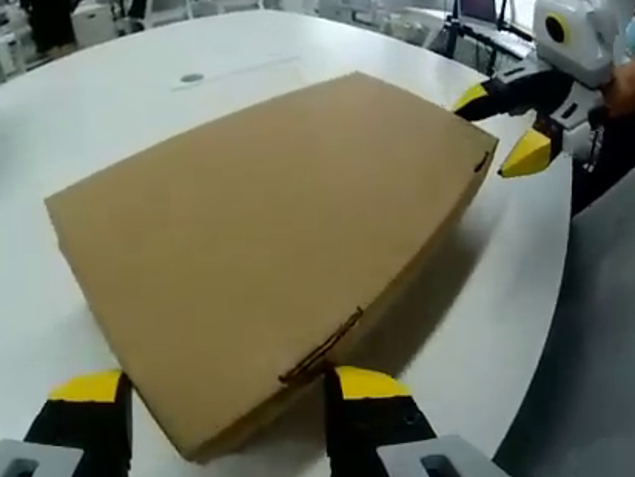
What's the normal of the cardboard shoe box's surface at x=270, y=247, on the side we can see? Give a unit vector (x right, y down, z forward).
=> x=0.15, y=-0.66, z=-0.73
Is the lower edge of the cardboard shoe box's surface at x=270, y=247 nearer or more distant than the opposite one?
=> Nearer.
